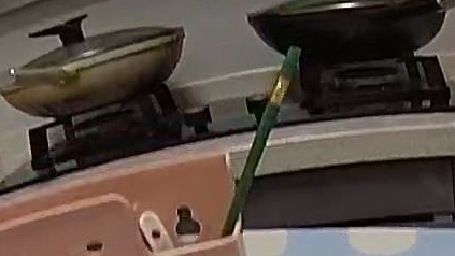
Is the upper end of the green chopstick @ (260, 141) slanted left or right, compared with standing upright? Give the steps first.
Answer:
Ends: upper (296, 47); lower (225, 238)
Axis, lower to upper (right, down, forward): x=0.31, y=-0.95, z=0.05
Up: x=-0.20, y=-0.97, z=-0.16
Result: Right.
